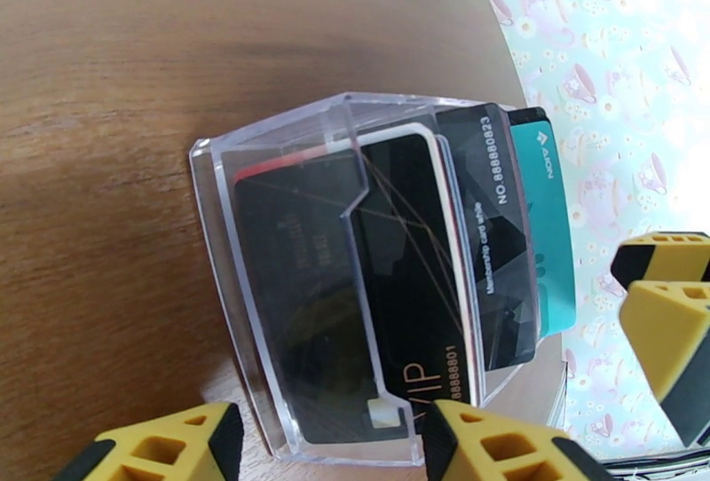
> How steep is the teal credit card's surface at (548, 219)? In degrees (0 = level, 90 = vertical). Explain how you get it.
Normal (right, down, forward): x=0.01, y=0.12, z=-0.99
Up: x=0.76, y=-0.10, z=-0.65
Result: 50°
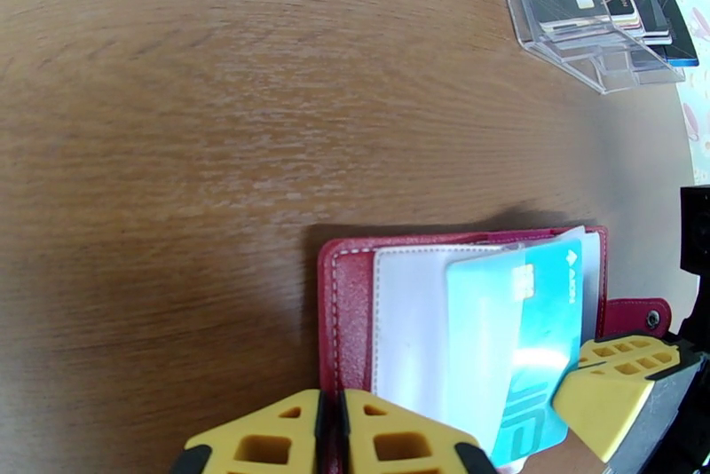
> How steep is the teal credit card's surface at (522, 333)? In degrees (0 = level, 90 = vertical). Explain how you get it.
Normal (right, down, forward): x=0.23, y=0.05, z=-0.97
Up: x=0.45, y=0.01, z=-0.89
Result: 14°
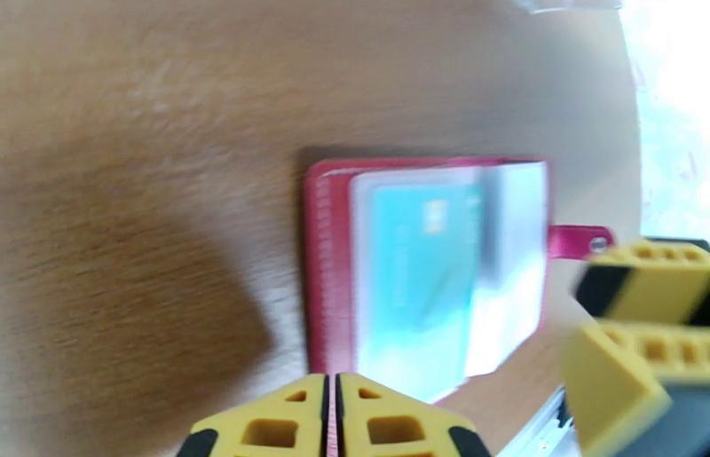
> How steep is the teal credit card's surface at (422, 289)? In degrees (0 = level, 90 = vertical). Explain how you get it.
Normal (right, down, forward): x=0.56, y=0.11, z=-0.82
Up: x=0.59, y=0.12, z=-0.80
Result: 2°
